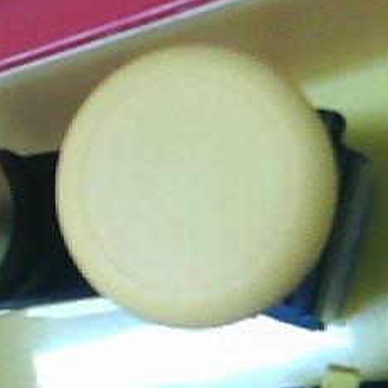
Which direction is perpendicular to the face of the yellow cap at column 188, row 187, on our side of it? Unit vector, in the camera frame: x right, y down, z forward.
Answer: x=-0.30, y=-0.09, z=-0.95
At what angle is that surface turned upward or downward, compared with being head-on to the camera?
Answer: Upward by 6 degrees
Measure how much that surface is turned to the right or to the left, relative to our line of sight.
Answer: To the left by 18 degrees
